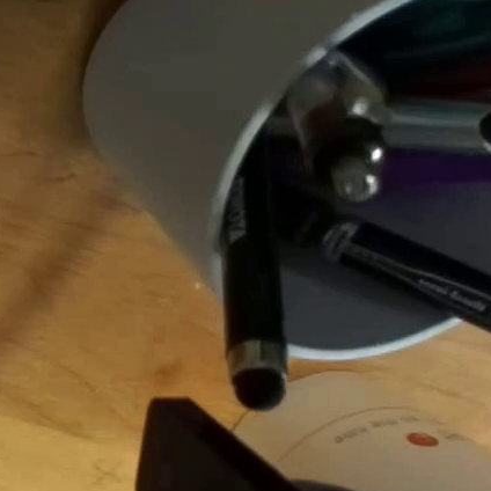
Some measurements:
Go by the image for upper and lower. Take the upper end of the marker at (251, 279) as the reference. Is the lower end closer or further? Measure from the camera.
Closer

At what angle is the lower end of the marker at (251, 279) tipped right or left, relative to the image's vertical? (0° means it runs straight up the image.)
3 deg right

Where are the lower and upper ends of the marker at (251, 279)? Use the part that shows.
(258, 410) and (245, 148)

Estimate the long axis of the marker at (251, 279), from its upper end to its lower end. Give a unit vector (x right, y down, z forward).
x=0.04, y=0.71, z=-0.70

